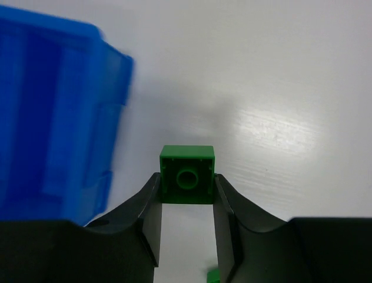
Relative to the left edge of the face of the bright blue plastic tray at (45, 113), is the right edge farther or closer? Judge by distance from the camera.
Closer
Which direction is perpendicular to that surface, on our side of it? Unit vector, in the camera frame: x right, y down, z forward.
x=-0.16, y=0.10, z=-0.98
